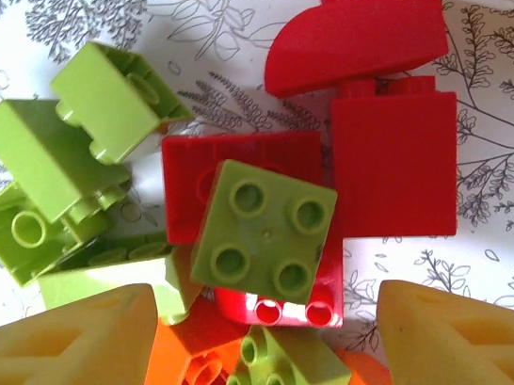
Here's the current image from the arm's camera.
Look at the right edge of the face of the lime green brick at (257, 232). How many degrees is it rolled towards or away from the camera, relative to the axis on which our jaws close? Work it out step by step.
Normal (right, down, forward): x=0.12, y=0.02, z=-0.99
Line between the fingertips: x=1.00, y=-0.02, z=-0.02
Result: Away by 8 deg.
